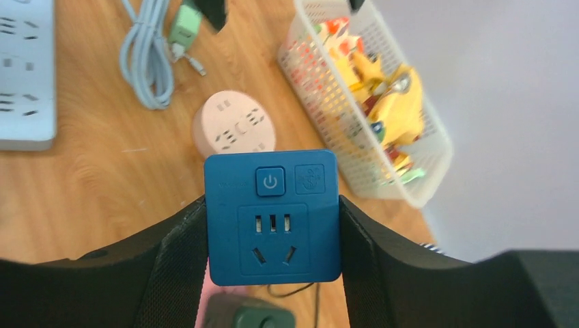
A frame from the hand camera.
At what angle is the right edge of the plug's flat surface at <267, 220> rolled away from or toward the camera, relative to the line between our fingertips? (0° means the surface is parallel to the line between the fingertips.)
toward by 2 deg

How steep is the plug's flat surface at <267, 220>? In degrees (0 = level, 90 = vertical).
44 deg

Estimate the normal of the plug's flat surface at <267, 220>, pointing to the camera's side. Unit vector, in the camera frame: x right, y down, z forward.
[-0.02, -0.10, -1.00]

